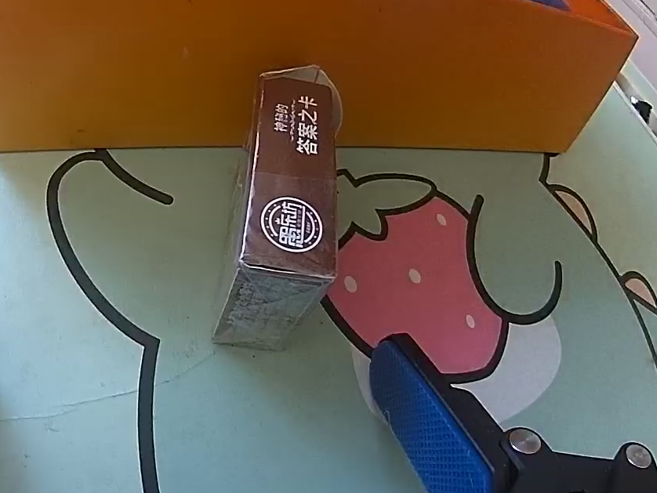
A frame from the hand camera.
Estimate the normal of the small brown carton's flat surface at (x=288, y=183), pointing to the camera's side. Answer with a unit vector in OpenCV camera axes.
x=0.30, y=-0.49, z=-0.82
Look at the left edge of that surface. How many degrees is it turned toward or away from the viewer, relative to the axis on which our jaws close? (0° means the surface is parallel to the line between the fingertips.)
0°
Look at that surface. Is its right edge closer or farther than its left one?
farther
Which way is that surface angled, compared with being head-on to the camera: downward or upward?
up
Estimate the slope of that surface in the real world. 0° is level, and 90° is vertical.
2°
